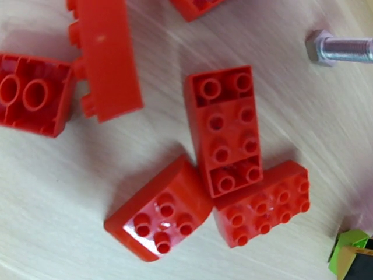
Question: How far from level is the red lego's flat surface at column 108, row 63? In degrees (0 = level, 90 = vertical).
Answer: 1 deg.

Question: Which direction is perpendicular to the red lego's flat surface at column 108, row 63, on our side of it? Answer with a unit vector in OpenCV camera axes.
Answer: (0.27, 0.23, -0.93)

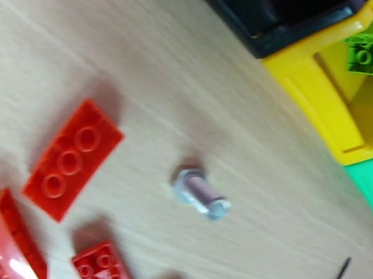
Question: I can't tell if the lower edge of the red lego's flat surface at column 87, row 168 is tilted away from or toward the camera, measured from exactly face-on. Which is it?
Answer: Away.

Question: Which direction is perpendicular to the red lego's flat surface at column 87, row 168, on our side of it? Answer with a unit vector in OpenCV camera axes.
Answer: (0.40, 0.18, -0.90)

